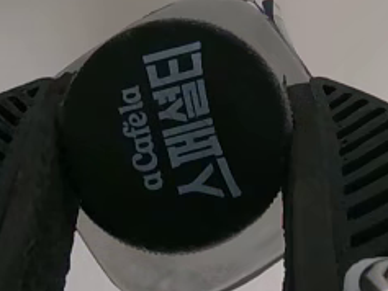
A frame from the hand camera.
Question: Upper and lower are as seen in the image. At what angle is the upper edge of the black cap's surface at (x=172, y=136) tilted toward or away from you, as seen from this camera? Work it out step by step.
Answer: Normal (right, down, forward): [-0.11, 0.13, -0.99]
Result: Toward me by 7 degrees

